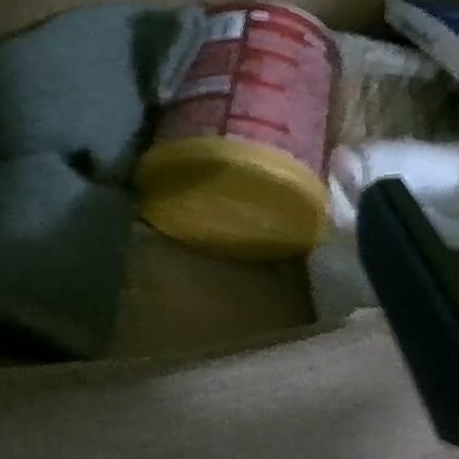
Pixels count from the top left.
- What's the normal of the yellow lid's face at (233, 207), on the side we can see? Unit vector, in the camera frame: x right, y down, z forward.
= [-0.18, 0.84, -0.51]
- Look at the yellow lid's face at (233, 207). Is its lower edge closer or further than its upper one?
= Further
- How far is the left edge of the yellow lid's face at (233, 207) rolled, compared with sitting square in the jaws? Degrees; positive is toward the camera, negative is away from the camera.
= -15
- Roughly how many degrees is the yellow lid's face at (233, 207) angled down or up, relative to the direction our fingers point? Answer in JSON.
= {"direction": "down", "degrees": 27}
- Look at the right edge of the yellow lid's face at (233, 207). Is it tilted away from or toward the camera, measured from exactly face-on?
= Toward
